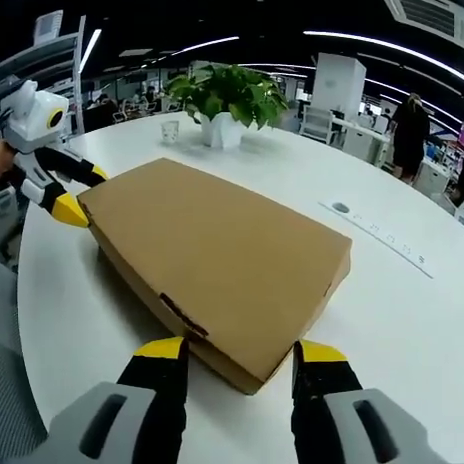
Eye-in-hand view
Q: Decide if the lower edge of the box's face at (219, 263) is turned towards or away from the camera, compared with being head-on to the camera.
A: Towards.
